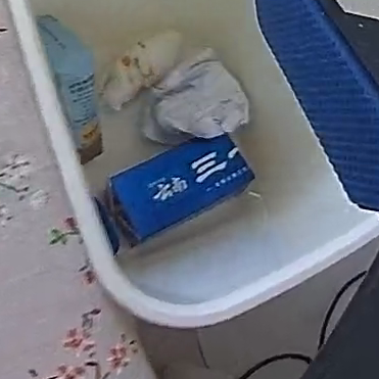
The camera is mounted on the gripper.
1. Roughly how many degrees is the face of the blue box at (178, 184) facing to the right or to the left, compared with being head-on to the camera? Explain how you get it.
Normal (right, down, forward): x=0.35, y=-0.10, z=-0.93
Result: to the right by 20°
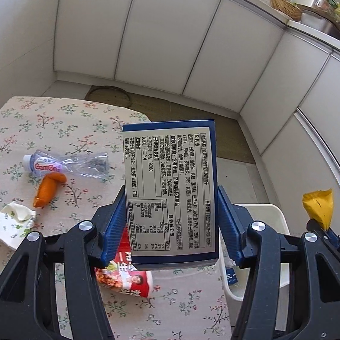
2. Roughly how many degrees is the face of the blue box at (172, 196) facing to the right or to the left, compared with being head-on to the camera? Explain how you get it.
Normal (right, down, forward): x=-0.01, y=0.03, z=-1.00
Result: 0°
